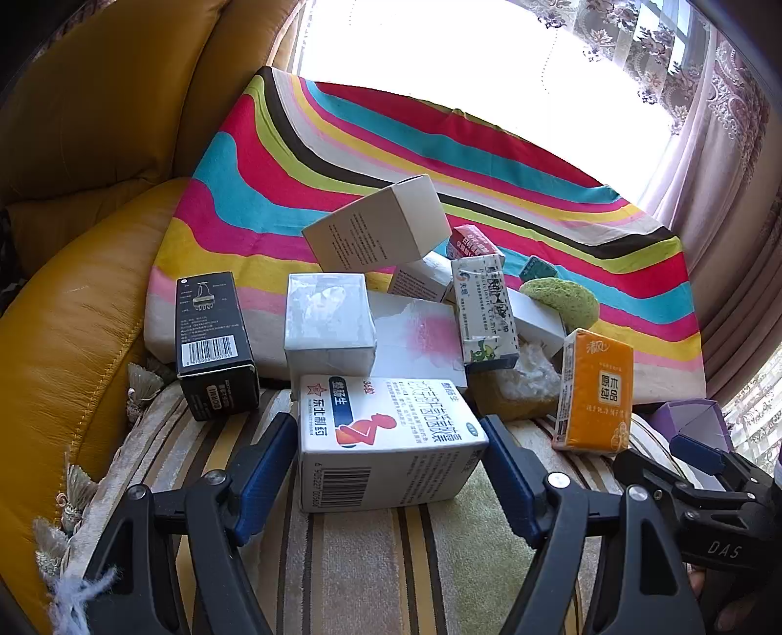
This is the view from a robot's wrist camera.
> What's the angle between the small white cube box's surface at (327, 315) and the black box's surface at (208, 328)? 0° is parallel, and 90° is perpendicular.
14°
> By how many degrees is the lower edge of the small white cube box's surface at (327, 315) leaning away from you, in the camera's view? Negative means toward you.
-37
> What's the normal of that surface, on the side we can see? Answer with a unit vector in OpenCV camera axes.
(0.17, -0.60, -0.78)
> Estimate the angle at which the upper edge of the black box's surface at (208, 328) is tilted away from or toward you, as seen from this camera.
49° away
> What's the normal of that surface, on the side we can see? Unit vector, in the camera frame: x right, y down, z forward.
(0.23, -0.76, -0.61)
